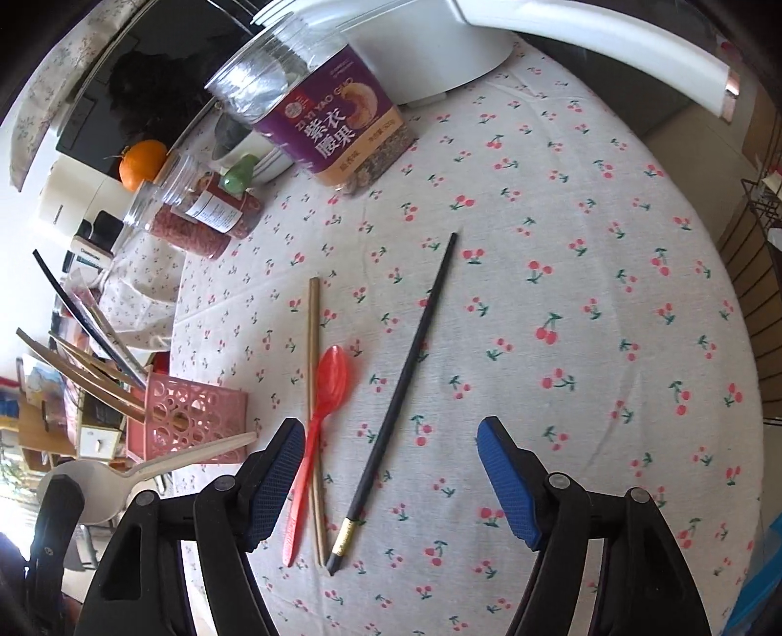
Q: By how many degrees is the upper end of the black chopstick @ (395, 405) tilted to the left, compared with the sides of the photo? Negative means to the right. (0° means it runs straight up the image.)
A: -20
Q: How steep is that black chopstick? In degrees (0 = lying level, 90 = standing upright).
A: 1 deg
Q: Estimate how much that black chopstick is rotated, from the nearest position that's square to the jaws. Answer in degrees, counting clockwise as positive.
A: 21
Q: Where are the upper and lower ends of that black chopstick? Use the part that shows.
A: (455, 233) and (329, 574)
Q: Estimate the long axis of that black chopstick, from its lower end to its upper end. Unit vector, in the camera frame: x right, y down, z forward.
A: [0.34, -0.93, 0.16]
